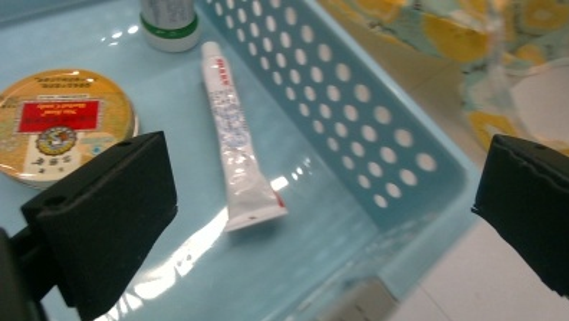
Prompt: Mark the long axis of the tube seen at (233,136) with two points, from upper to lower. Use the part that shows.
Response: (209,42) and (255,223)

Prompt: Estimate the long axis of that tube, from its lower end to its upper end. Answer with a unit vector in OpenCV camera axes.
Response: [-0.28, -0.88, 0.38]

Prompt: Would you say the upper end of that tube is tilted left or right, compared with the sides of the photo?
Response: left

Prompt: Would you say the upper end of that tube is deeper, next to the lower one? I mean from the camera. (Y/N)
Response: Y

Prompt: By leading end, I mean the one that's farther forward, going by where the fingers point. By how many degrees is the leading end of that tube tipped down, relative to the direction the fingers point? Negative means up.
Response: -52

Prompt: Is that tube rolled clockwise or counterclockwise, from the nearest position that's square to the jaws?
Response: counterclockwise

